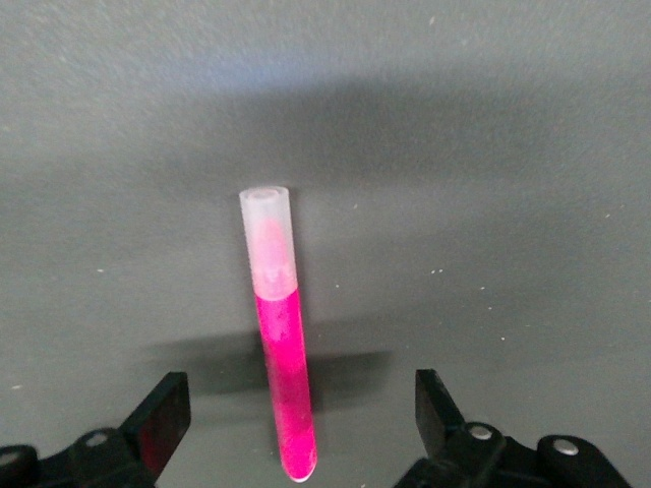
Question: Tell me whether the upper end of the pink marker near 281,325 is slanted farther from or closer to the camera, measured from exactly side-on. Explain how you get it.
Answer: Ends: upper 264,186; lower 301,481
Axis, lower to upper (right, down, forward): x=-0.07, y=-0.93, z=-0.36
Result: closer to the camera

